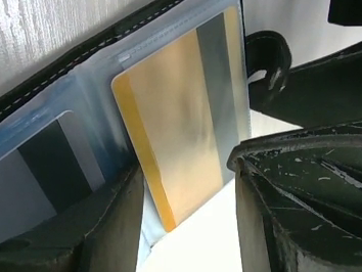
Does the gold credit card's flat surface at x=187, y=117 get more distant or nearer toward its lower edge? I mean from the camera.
More distant
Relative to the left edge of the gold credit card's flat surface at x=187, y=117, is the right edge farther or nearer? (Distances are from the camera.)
Farther
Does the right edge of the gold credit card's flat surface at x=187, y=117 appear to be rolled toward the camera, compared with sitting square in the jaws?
Nope
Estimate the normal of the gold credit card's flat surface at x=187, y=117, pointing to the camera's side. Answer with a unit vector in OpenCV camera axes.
[0.67, 0.42, -0.62]
